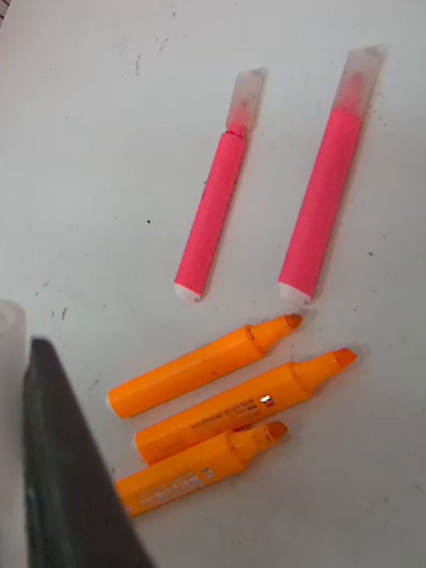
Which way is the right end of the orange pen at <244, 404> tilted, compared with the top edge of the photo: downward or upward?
Up.

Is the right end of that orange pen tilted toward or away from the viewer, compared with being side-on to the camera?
Toward.

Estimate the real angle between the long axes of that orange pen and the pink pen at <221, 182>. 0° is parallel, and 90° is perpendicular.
50°.

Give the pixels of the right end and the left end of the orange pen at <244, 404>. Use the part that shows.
<356, 355> and <138, 450>

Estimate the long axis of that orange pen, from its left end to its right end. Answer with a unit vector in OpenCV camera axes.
[0.81, -0.46, -0.35]

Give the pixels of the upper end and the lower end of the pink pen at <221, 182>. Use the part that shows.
<256, 68> and <184, 299>

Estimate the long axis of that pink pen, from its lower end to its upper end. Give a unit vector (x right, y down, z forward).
[0.35, -0.92, 0.19]

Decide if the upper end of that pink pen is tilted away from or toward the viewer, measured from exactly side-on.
Away.

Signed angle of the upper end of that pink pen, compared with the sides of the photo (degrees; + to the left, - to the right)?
-17

